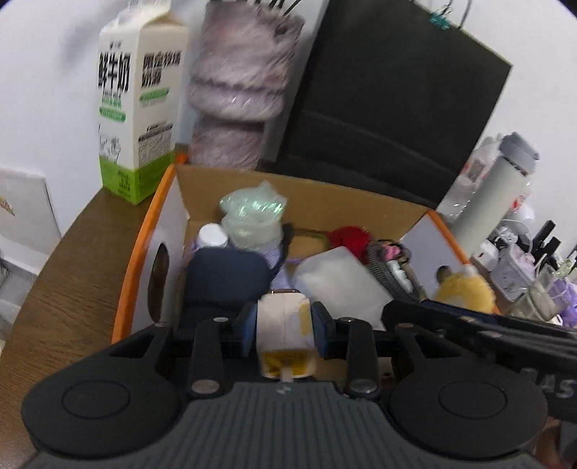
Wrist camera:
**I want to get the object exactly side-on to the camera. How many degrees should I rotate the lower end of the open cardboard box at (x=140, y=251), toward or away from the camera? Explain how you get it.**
Ends: lower (x=117, y=345); upper (x=175, y=159)
Axis, upper to lower (right, down, forward): (0.14, 0.68, -0.72)
Result: Turn it away from the camera by 47°

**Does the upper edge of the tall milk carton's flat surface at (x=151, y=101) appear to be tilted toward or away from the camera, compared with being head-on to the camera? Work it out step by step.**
Normal (right, down, forward): (0.89, 0.44, -0.13)
Result: Toward the camera

